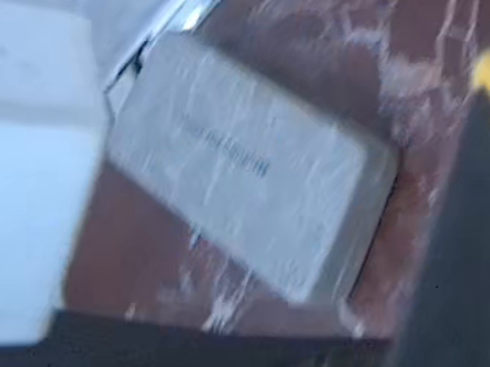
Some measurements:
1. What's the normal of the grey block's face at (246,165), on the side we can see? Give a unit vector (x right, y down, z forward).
x=-0.62, y=-0.16, z=-0.77
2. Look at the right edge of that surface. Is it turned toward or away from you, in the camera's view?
Toward.
